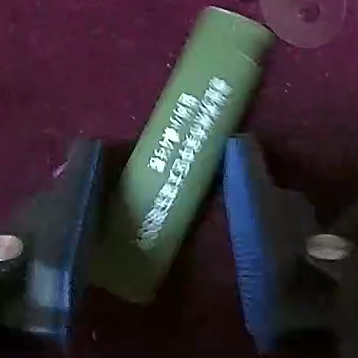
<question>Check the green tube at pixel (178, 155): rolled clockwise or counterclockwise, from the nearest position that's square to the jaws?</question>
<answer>Clockwise</answer>
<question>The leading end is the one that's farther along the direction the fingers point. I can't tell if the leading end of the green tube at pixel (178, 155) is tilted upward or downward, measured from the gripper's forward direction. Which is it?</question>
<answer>Upward</answer>
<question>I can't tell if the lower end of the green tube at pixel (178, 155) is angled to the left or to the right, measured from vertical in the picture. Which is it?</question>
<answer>To the left</answer>
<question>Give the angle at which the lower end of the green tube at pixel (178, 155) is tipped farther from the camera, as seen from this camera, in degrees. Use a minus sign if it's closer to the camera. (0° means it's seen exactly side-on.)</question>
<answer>-11</answer>
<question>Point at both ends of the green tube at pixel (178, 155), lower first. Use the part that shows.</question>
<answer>(116, 296) and (236, 13)</answer>
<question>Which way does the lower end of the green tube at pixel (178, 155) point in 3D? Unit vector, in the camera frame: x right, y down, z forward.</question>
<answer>[-0.38, 0.92, -0.13]</answer>
